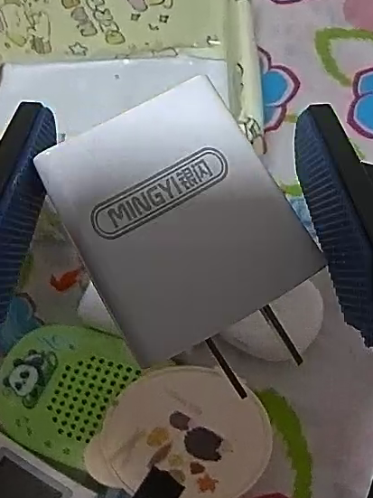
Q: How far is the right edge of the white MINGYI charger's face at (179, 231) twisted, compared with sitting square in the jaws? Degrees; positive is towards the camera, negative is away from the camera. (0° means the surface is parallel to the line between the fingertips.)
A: 1
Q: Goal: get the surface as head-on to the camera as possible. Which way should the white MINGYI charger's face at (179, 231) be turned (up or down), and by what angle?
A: Turn it down by 6°
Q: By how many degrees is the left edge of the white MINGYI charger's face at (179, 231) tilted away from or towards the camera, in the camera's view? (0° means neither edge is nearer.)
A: 0°
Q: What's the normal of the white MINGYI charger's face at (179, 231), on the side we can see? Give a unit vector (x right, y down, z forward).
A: [0.01, -0.07, -1.00]
